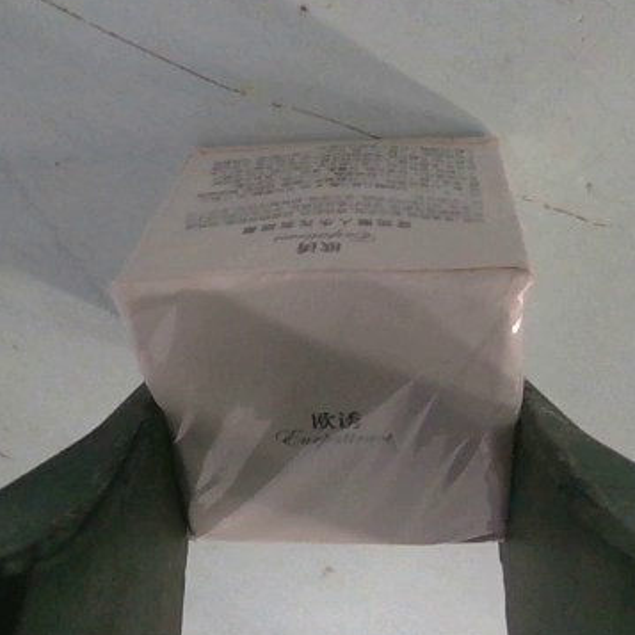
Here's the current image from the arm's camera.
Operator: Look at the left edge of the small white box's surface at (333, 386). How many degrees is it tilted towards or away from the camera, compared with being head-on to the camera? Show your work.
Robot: Normal (right, down, forward): [-0.09, 0.49, -0.87]
Result: away by 5 degrees
